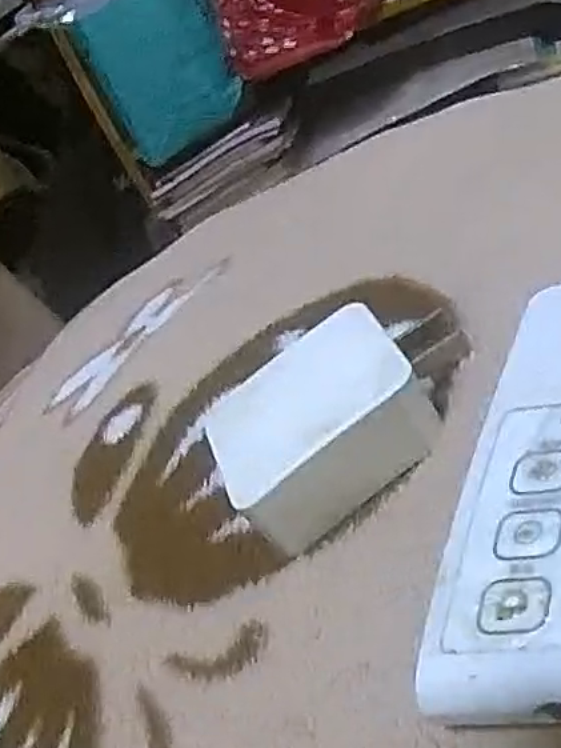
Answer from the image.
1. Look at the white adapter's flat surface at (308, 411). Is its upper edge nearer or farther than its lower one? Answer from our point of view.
Farther
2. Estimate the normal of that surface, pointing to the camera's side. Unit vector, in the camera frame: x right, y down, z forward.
x=-0.53, y=-0.67, z=-0.53
